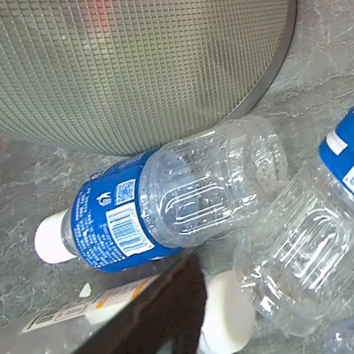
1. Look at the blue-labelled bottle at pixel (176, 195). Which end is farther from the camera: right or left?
Left
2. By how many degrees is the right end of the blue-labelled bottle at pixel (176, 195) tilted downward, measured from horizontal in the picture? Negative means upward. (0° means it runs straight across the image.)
-24
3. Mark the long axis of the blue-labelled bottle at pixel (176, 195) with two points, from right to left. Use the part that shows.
(282, 147) and (37, 258)
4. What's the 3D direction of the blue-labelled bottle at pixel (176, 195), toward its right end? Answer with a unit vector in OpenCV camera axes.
x=0.83, y=-0.33, z=-0.46
